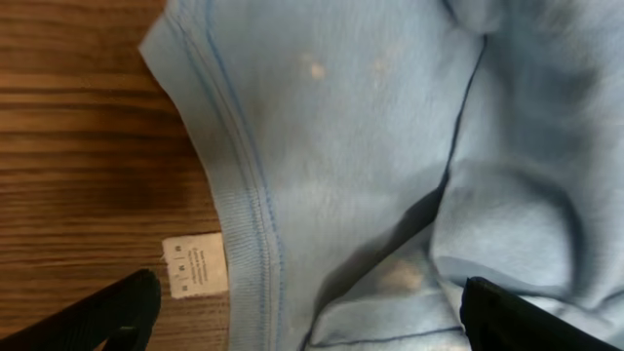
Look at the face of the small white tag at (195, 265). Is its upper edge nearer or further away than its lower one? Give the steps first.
Normal (right, down, forward): x=0.12, y=0.21, z=-0.97
Result: nearer
